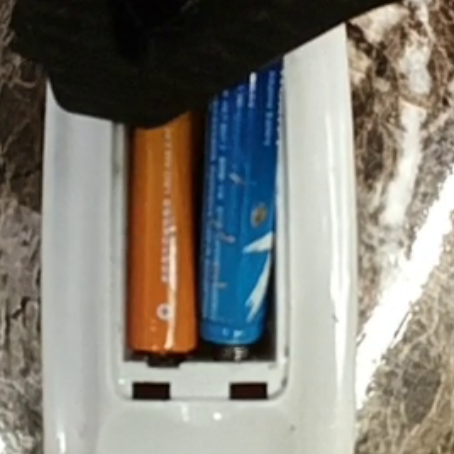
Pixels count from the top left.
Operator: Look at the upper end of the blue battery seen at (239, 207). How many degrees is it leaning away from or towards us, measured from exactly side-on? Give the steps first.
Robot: Ends: upper (248, 59); lower (227, 356)
Axis, lower to upper (right, down, forward): [0.07, -1.00, 0.01]
Result: 3 deg away
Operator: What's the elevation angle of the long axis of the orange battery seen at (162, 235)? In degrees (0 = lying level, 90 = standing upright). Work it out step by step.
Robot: Ends: upper (164, 115); lower (160, 355)
Axis, lower to upper (right, down, forward): [0.00, -1.00, 0.10]
Up: [0.06, -0.08, -0.99]
Result: 1 deg
